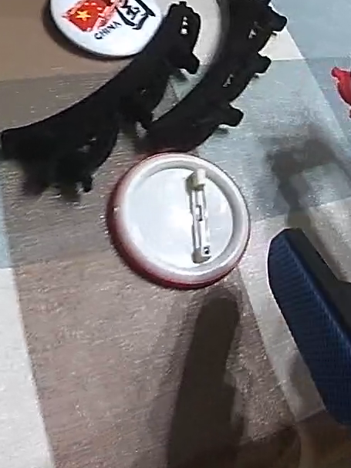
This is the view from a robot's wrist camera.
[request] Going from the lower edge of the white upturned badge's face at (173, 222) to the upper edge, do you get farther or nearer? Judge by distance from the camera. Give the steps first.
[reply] Normal (right, down, forward): (0.31, -0.35, -0.88)
Result: Farther.
